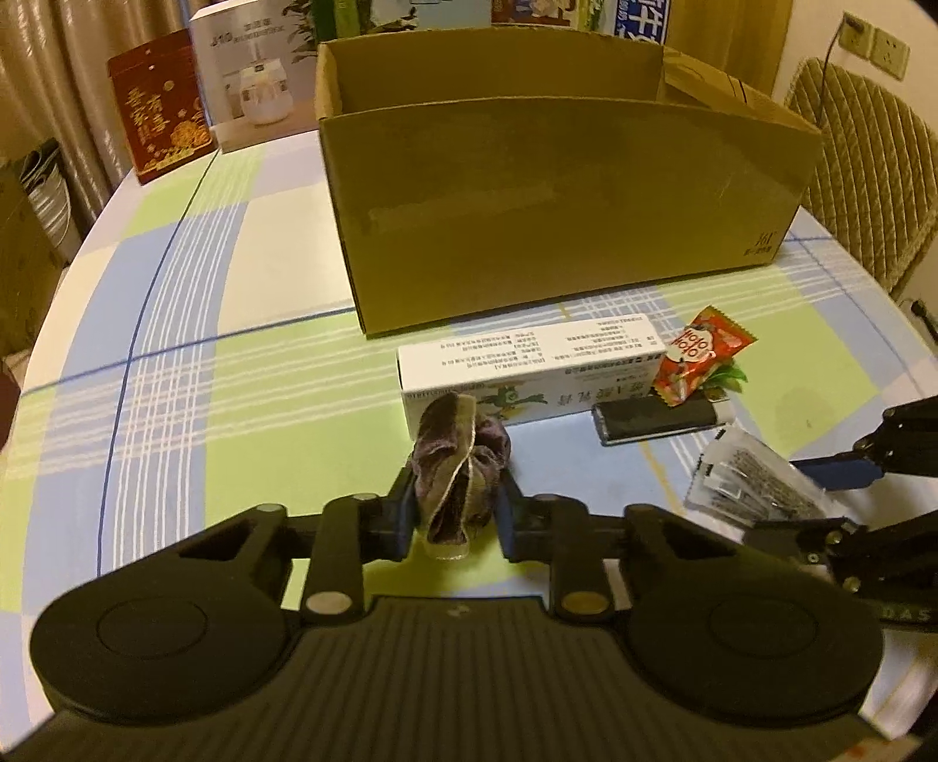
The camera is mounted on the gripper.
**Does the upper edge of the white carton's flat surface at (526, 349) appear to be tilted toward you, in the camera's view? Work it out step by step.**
Normal (right, down, forward): x=0.02, y=-0.58, z=-0.81
Result: nope

